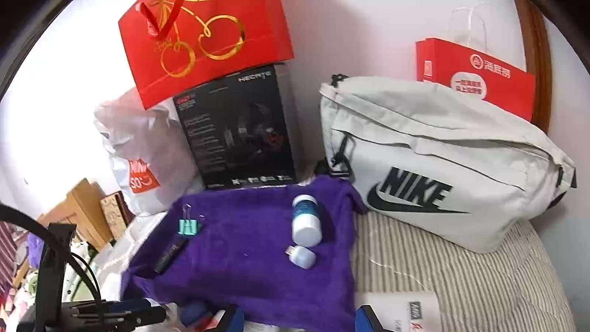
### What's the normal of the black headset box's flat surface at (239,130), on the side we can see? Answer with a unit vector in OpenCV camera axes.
x=-0.17, y=0.44, z=-0.88

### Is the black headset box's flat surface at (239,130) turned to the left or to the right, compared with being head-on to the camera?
Left.

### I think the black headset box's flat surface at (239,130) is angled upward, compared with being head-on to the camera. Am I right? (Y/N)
N

